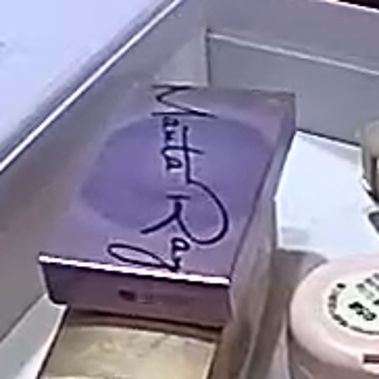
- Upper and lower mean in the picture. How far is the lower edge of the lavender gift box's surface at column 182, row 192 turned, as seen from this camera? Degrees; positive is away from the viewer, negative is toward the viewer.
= -52
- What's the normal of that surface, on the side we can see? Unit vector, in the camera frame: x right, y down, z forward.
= (-0.06, -0.79, -0.61)
